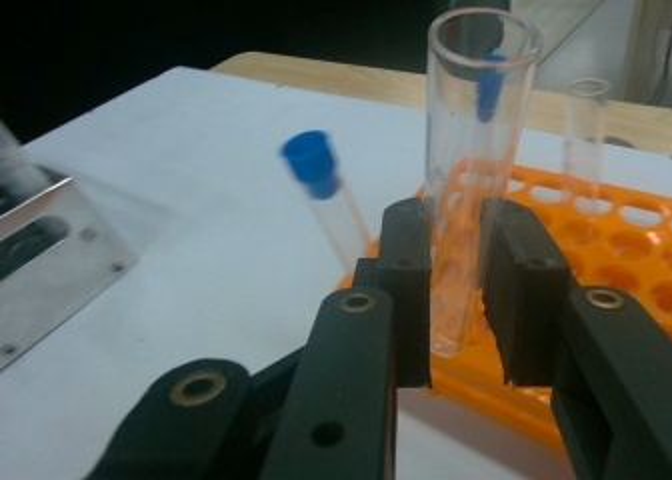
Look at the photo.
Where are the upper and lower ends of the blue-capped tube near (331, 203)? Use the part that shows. (297, 135) and (364, 267)
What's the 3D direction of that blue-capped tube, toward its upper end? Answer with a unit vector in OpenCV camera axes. [-0.34, -0.63, -0.70]
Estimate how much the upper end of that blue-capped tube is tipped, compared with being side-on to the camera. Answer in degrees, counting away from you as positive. -41
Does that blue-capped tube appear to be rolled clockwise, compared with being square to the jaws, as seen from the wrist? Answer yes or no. No.
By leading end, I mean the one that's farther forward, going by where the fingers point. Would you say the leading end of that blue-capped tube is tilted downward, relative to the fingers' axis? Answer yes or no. Yes.
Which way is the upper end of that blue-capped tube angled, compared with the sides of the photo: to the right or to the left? To the left.
